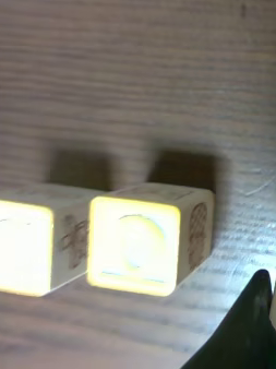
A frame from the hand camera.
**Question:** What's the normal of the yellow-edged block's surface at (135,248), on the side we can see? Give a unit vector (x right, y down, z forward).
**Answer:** (-0.49, 0.13, -0.86)

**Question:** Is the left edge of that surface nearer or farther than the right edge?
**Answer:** farther

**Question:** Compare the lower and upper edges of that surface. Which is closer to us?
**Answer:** upper

